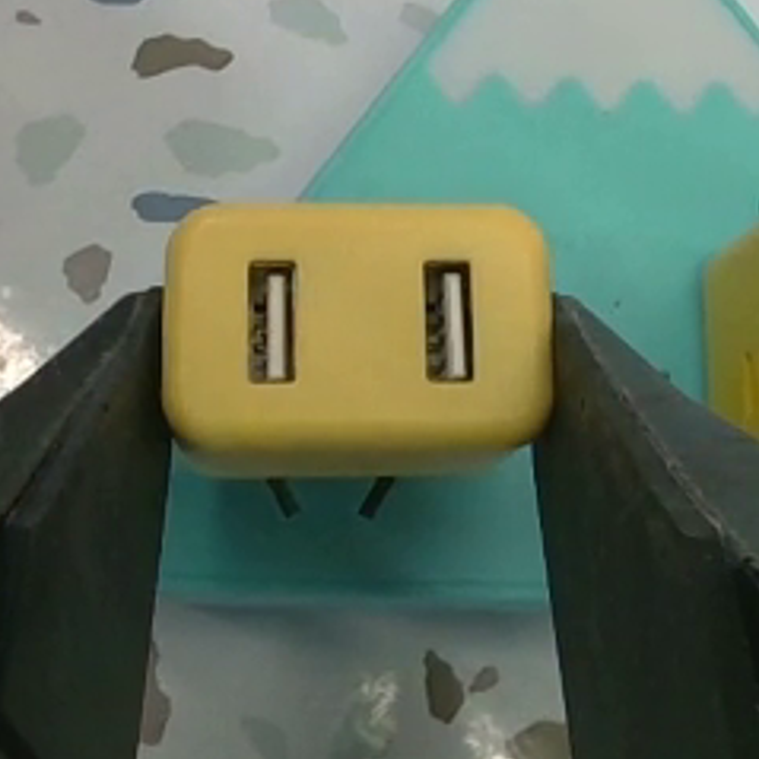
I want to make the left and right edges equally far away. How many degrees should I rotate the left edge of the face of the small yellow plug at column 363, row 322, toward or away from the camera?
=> turn it away from the camera by 3 degrees
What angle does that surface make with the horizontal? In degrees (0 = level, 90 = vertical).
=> 7 degrees
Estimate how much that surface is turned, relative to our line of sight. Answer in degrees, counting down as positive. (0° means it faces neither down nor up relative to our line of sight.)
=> -16
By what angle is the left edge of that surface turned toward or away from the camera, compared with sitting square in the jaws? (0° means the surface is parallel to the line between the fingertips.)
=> toward the camera by 3 degrees
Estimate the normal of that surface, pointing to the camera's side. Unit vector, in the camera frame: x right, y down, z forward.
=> (0.06, -0.23, -0.97)
